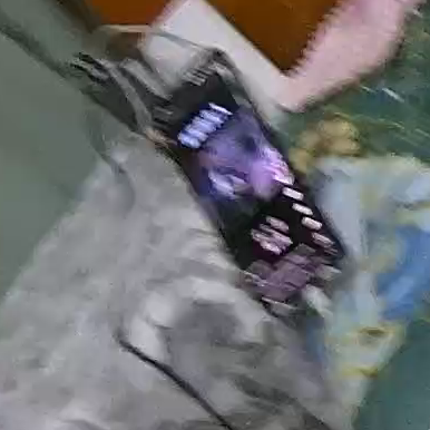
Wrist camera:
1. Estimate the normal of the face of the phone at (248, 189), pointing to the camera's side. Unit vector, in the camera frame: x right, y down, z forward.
x=-0.56, y=0.13, z=-0.82
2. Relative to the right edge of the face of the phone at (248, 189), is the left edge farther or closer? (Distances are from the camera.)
Farther.
